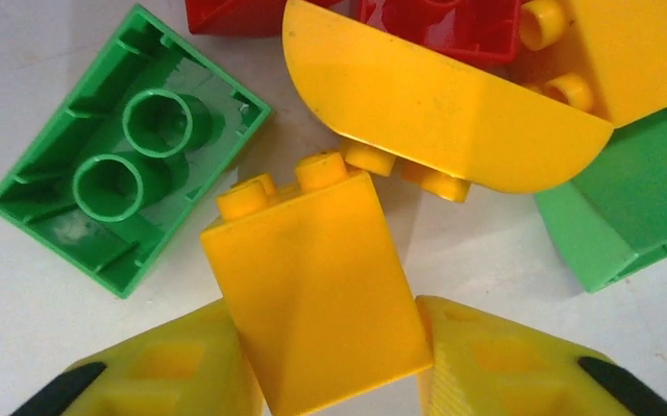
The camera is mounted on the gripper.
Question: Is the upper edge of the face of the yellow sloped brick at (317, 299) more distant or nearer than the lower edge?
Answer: Nearer

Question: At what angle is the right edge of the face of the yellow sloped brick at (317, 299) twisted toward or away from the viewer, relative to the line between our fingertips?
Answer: Away by 2°

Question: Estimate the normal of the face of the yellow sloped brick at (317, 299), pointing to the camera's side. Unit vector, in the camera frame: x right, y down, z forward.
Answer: [0.01, 0.12, -0.99]

